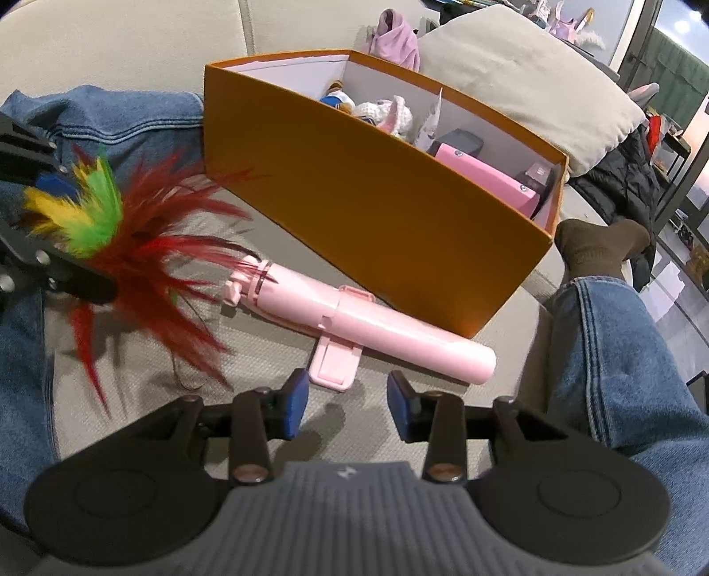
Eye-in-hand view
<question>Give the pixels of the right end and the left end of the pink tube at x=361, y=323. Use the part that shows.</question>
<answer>x=493, y=370 and x=230, y=273</answer>
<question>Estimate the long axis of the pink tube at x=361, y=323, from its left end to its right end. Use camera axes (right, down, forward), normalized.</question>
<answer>(0.94, 0.35, 0.04)</answer>
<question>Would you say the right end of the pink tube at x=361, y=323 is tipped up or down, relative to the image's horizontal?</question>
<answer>Down.</answer>
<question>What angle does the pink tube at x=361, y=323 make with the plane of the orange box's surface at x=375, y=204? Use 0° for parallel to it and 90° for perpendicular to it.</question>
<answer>23 degrees.</answer>
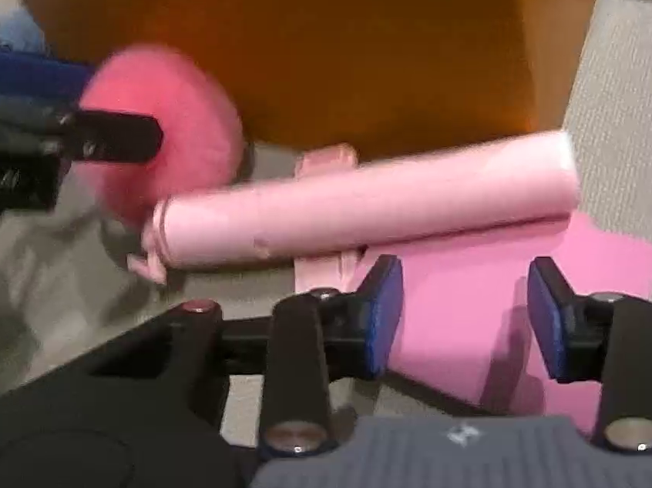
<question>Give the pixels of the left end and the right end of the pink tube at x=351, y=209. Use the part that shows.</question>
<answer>x=127, y=243 and x=576, y=169</answer>
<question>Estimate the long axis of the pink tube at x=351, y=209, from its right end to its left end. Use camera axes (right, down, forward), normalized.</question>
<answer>(-0.92, 0.14, 0.37)</answer>
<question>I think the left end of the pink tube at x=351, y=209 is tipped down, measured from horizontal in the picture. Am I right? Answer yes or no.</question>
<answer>Yes.</answer>
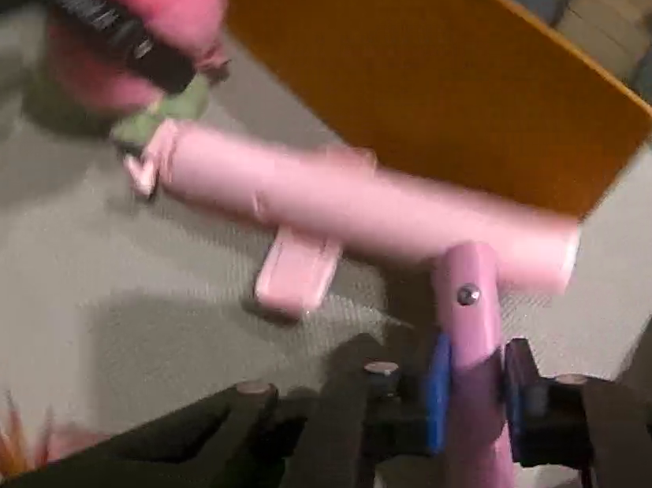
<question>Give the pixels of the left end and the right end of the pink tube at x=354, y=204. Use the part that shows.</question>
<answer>x=135, y=150 and x=576, y=255</answer>
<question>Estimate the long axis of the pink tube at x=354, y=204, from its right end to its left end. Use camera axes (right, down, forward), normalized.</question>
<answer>(-0.94, -0.23, 0.23)</answer>
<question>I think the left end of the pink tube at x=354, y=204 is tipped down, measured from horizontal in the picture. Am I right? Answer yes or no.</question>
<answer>No.</answer>
